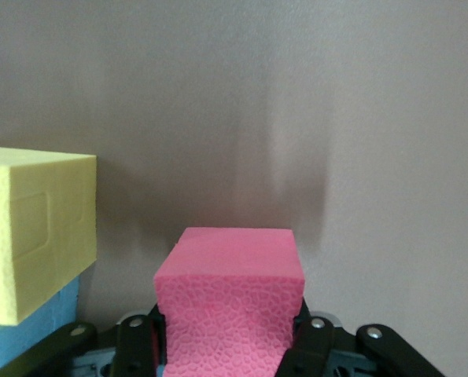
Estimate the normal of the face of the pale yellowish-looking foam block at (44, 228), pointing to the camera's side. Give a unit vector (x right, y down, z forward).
x=1.00, y=0.05, z=-0.03

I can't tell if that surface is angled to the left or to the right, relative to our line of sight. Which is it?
Right

